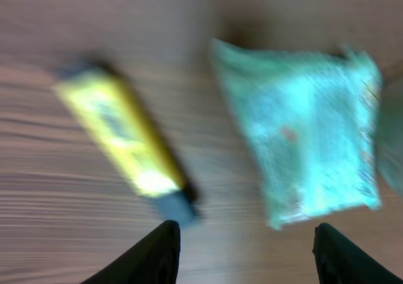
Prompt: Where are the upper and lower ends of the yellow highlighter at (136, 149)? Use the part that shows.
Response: (73, 67) and (191, 221)

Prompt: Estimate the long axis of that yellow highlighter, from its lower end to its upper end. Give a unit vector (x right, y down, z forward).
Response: x=-0.48, y=-0.79, z=-0.38

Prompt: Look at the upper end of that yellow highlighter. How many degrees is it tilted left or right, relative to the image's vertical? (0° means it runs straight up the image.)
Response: left by 37 degrees

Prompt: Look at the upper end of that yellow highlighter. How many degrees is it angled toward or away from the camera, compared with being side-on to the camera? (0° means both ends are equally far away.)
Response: toward by 18 degrees

